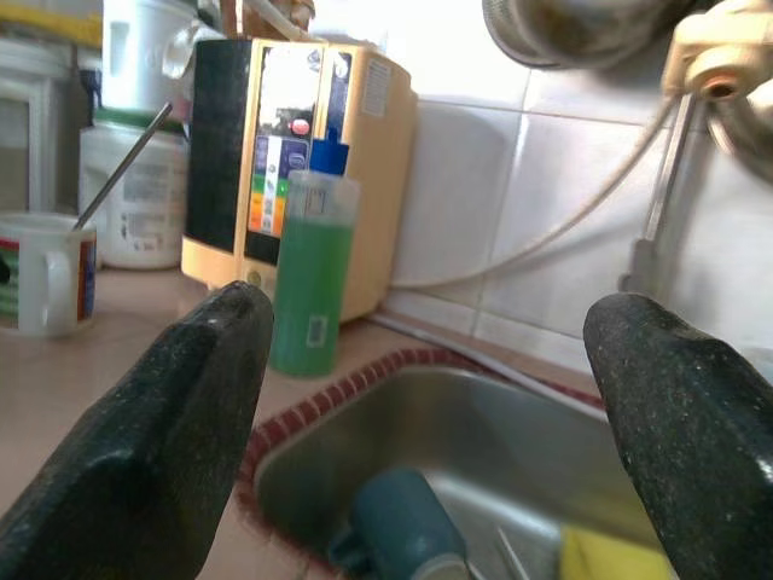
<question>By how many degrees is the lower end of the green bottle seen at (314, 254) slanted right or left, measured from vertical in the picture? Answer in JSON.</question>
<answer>{"direction": "left", "degrees": 7}</answer>
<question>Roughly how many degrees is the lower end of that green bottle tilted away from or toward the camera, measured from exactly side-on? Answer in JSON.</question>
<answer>{"direction": "away", "degrees": 9}</answer>
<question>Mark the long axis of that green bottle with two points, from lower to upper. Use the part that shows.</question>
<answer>(299, 375) and (331, 132)</answer>
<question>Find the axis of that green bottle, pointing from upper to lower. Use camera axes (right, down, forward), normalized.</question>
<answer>[-0.15, 0.97, 0.19]</answer>
